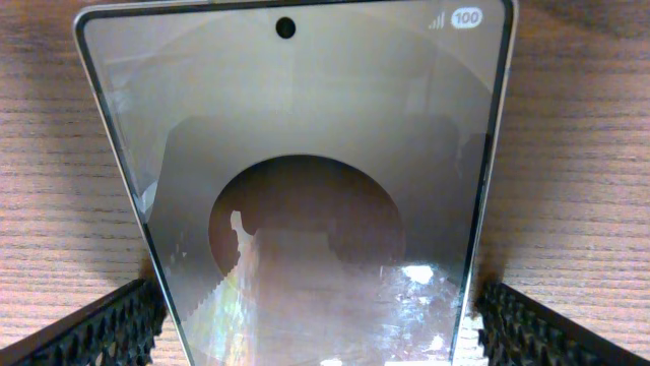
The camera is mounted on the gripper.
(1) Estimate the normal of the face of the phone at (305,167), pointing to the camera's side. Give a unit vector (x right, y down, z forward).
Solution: (-0.02, 0.43, -0.90)
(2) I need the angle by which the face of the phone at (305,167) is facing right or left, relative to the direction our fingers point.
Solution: 0°
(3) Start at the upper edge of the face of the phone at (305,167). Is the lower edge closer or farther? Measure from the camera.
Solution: Farther
